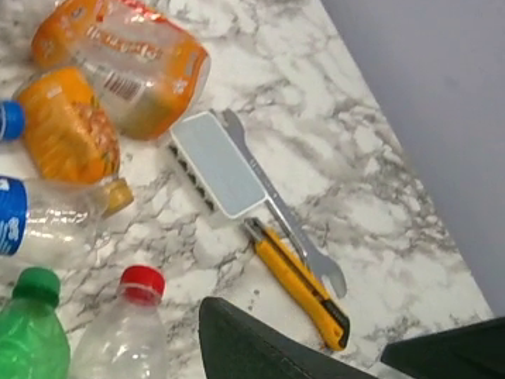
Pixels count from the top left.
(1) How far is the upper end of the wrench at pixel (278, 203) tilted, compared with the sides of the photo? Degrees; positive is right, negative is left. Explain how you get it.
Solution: Ends: upper (220, 113); lower (339, 298)
Result: -33
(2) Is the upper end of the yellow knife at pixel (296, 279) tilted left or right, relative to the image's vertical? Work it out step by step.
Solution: Ends: upper (247, 217); lower (349, 344)
Result: Left
